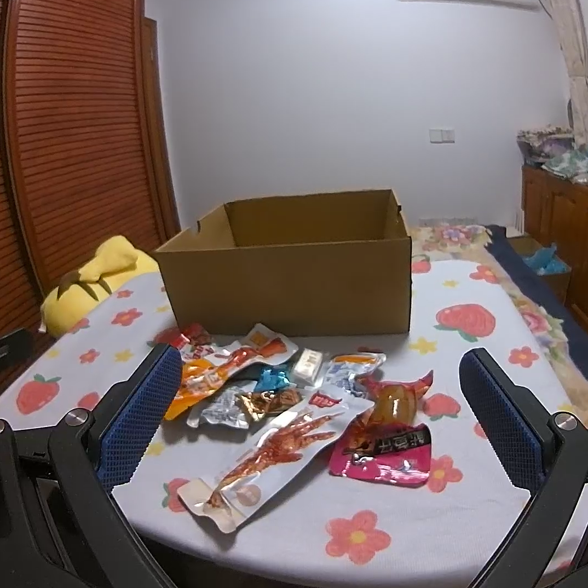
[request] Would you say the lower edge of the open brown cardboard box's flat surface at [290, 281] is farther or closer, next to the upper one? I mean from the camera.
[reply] farther
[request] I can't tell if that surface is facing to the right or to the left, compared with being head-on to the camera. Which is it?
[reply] left
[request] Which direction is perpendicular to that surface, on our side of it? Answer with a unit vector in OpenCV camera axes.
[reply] [-0.18, 0.53, -0.83]
